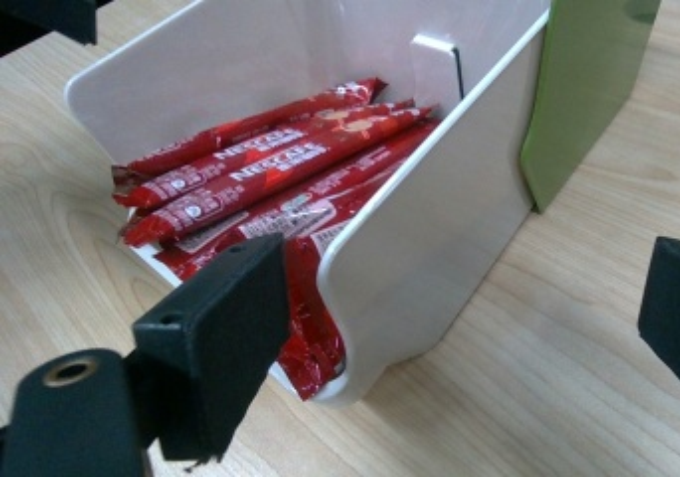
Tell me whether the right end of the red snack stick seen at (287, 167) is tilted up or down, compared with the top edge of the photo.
Up
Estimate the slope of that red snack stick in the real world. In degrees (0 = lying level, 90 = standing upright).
14 deg
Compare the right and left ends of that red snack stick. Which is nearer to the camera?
Left
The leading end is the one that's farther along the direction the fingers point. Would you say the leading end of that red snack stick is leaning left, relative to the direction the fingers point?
No
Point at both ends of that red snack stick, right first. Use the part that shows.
(428, 104) and (125, 240)
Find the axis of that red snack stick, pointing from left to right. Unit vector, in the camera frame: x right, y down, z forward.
(0.79, -0.47, 0.39)
